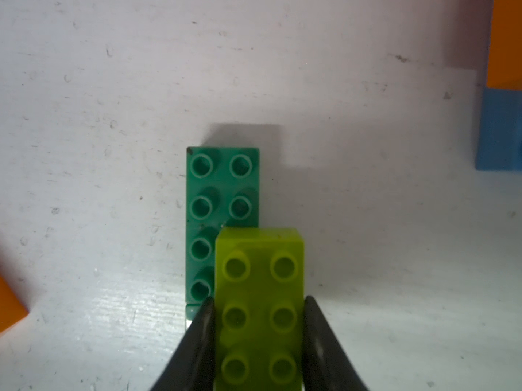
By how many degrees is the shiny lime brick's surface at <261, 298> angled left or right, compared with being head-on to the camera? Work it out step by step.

Normal (right, down, forward): (0.07, 0.00, -1.00)
Result: right by 4°

